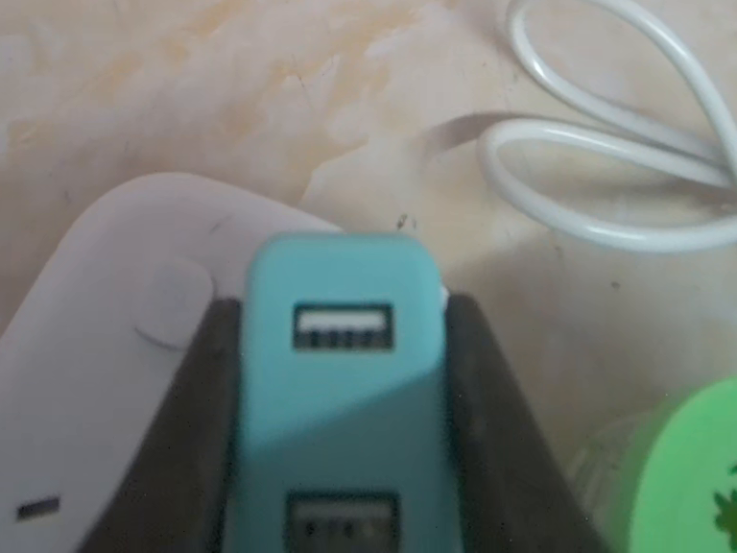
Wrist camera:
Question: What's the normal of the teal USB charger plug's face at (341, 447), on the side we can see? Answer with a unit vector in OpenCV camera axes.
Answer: x=0.04, y=0.05, z=-1.00

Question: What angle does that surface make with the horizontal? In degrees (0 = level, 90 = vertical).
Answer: 17°

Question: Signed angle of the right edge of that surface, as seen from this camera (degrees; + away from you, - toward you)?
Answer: 0

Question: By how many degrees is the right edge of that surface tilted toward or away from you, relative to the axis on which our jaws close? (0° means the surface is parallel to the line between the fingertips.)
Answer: 0°

